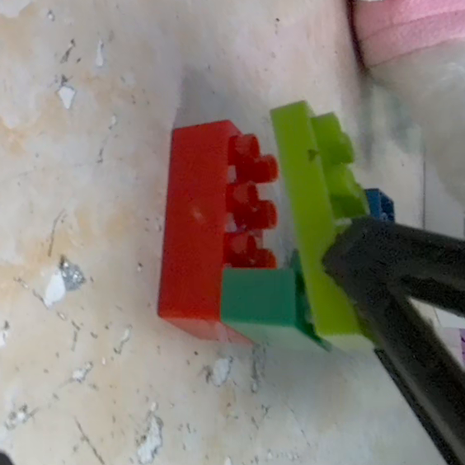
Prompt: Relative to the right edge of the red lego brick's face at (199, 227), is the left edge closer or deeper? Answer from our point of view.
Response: Deeper.

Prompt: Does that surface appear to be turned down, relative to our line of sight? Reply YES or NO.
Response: NO

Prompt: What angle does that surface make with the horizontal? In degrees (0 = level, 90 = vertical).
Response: 89 degrees.

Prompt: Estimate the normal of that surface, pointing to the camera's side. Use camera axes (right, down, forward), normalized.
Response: [-0.39, -0.27, -0.88]

